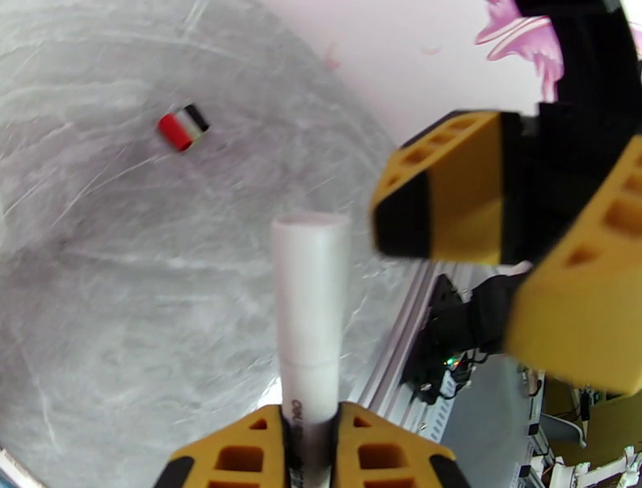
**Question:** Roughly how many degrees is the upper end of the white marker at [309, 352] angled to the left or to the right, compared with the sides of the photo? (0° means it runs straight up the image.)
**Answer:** 1° right

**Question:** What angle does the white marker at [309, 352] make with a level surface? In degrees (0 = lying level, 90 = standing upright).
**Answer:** 33°

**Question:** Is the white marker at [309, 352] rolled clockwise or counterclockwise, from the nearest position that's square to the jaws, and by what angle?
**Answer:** 1° CW

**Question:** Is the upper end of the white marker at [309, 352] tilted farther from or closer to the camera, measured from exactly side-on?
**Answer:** closer

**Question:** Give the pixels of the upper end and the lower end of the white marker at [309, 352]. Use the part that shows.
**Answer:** [311, 213] and [308, 487]

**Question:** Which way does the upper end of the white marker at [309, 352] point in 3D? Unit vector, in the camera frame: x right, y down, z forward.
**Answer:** (0.02, -0.97, -0.26)

